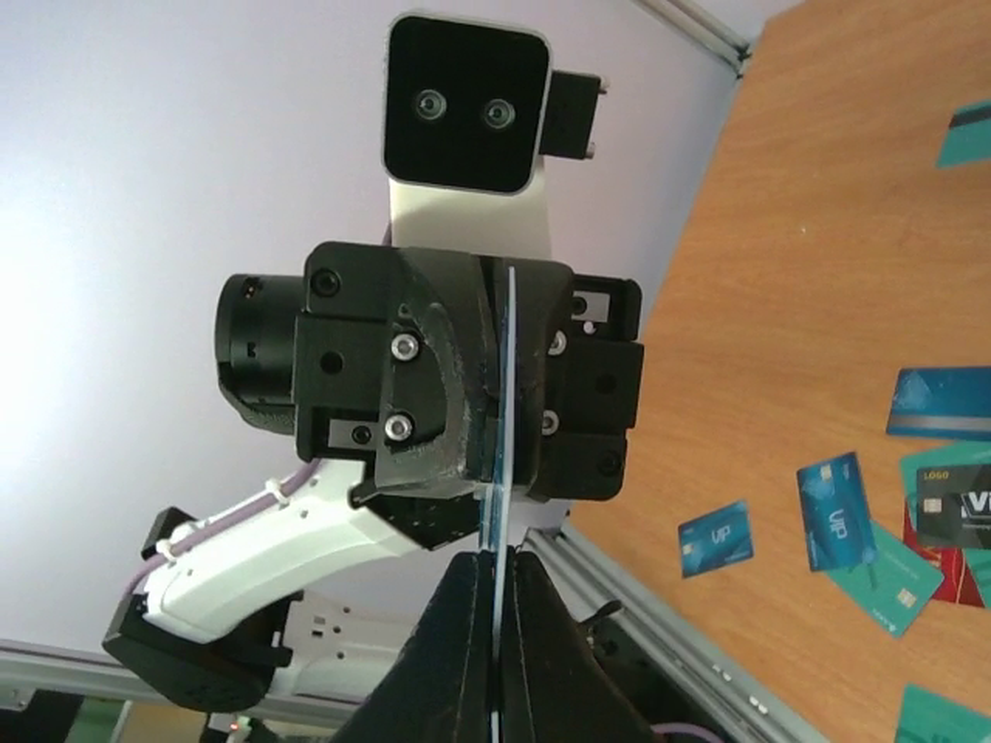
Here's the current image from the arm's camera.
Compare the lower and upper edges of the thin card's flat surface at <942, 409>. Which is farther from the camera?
Upper.

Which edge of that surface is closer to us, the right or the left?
Right.

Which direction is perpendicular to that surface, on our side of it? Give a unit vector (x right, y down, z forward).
[-0.87, -0.33, -0.36]

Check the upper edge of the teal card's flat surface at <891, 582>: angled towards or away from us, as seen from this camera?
Away.

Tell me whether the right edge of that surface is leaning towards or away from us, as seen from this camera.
Towards.

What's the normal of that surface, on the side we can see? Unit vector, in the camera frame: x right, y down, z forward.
[-0.87, -0.33, -0.36]

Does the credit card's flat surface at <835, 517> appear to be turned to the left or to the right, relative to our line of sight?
Left.

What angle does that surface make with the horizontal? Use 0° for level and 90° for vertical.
0°.

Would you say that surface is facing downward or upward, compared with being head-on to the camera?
Up.

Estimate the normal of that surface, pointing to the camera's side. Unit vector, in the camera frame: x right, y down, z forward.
[-0.87, -0.34, -0.36]

